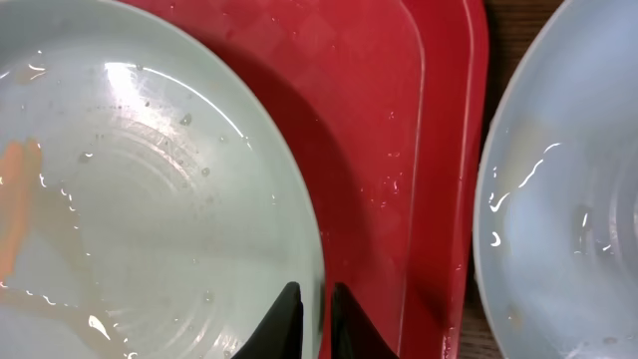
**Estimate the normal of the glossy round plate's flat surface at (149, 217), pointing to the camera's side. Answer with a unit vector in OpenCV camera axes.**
(-0.14, 0.10, -0.98)

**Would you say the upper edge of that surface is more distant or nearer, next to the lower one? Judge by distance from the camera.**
nearer

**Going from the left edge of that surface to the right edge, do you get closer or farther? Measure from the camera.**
closer

